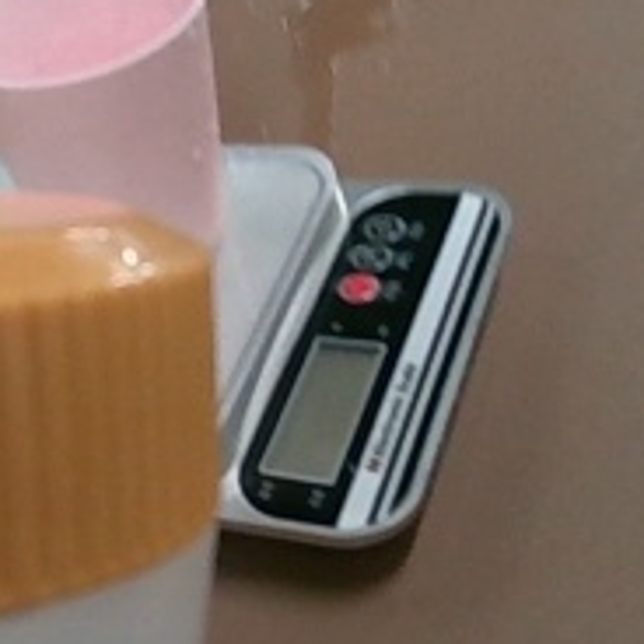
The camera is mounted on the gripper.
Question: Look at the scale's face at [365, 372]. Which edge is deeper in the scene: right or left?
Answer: the left edge

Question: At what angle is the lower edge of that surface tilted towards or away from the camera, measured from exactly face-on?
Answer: towards the camera by 45°

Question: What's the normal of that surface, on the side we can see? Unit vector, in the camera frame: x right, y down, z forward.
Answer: [-0.14, -0.72, -0.68]

